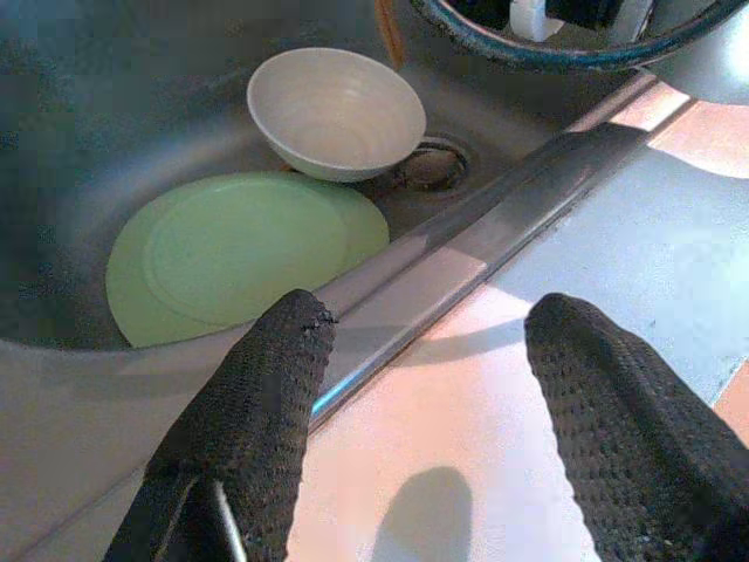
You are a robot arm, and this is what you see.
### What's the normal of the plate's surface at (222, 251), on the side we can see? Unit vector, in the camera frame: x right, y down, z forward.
(0.00, -0.59, -0.81)

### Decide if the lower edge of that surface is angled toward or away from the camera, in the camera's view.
Toward

